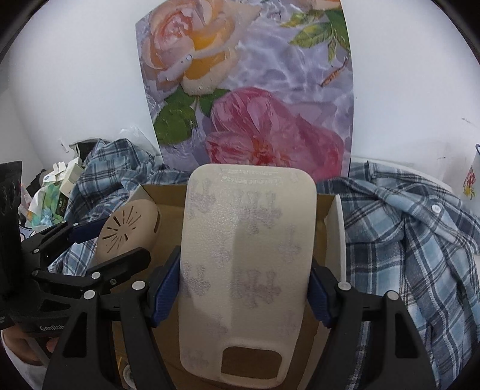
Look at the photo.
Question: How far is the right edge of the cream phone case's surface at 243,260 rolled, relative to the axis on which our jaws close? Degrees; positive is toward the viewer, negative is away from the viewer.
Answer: 10

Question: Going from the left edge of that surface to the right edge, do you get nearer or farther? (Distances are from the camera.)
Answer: Nearer.

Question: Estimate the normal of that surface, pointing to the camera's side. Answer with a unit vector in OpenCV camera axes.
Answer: x=-0.17, y=-0.24, z=-0.96

